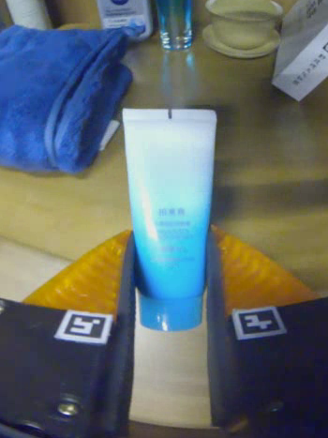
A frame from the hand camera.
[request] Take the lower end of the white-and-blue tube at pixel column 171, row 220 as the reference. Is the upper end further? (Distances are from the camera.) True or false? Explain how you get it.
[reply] Ends: upper column 172, row 109; lower column 171, row 330
Axis, lower to upper (right, down, forward): x=0.00, y=-0.97, z=-0.23
Result: False
